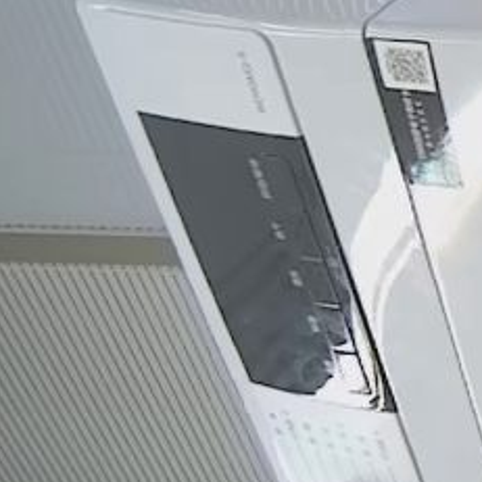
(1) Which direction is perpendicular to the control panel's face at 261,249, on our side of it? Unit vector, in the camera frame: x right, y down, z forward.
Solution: [-0.58, 0.56, -0.59]
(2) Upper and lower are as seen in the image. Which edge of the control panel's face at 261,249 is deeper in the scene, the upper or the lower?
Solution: Lower.
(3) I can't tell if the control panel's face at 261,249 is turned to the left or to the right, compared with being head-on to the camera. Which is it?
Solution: Left.
